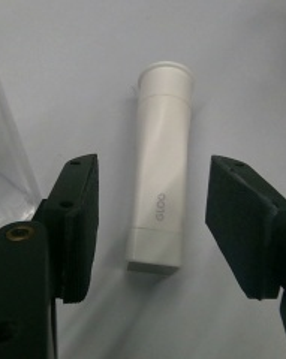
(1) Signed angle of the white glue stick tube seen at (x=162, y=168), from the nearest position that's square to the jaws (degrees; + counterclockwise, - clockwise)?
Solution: -8
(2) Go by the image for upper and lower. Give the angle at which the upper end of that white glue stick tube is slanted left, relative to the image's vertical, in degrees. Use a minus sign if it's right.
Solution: -4
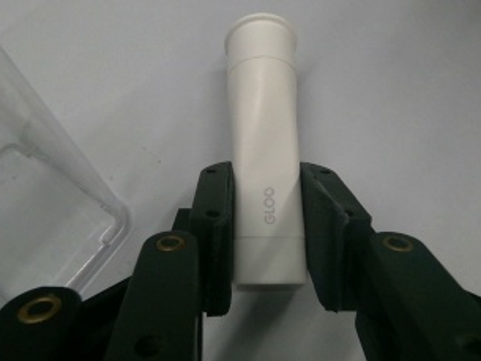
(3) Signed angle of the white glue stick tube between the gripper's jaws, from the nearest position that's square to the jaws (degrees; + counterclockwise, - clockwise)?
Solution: 1
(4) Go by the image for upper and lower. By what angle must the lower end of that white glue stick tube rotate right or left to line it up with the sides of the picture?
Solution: Turn it left by 3°.
